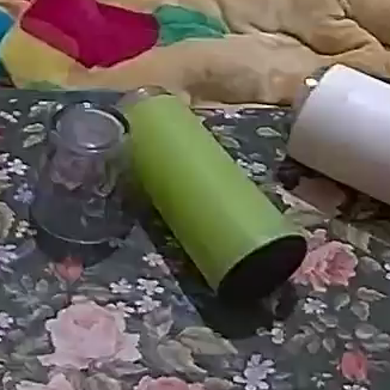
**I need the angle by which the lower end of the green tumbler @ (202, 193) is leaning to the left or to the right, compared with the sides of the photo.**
To the right by 36°

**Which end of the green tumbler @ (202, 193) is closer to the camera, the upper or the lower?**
The lower end

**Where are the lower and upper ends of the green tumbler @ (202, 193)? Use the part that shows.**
(276, 290) and (132, 92)

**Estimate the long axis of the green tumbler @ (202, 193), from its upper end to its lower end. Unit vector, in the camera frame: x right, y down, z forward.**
(0.47, 0.70, -0.54)

